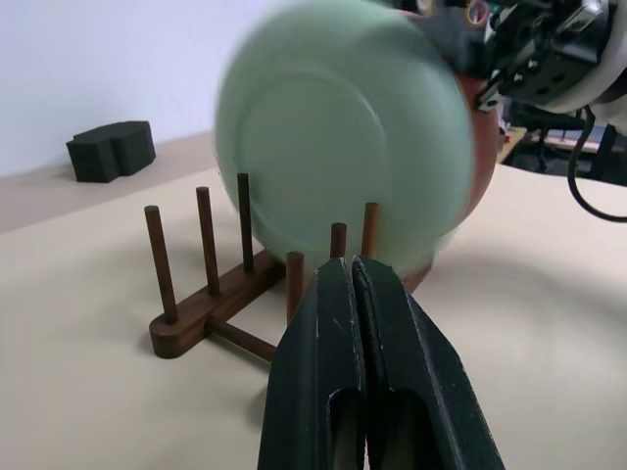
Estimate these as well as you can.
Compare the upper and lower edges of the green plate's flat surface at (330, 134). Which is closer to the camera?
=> Upper.
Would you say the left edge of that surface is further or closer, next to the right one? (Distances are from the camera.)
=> Further.
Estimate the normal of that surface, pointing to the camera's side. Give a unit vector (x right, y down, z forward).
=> [-0.51, 0.38, -0.77]
